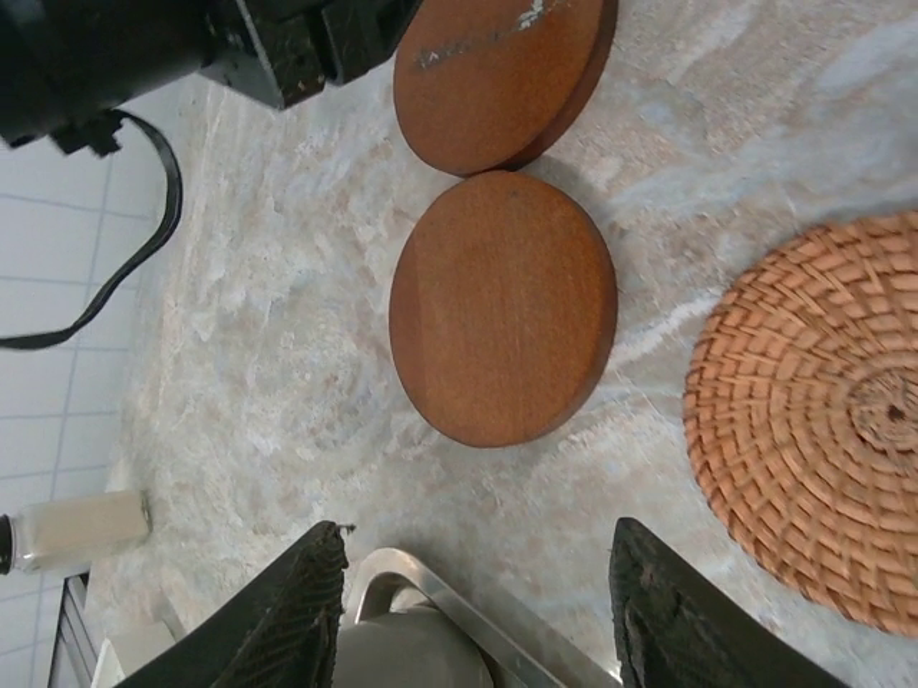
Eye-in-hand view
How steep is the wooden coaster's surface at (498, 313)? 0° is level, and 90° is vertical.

0 degrees

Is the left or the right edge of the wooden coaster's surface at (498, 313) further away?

Left

